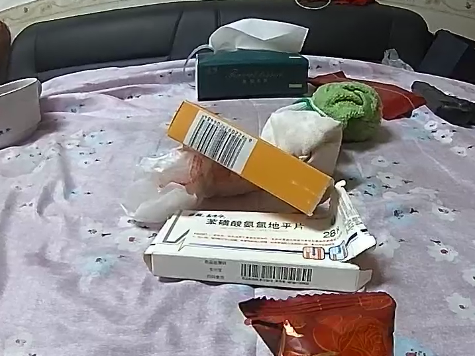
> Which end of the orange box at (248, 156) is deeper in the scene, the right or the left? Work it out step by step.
Ends: right (321, 200); left (175, 113)
Axis, left to right (right, down, forward): (0.81, 0.51, -0.30)
Result: left
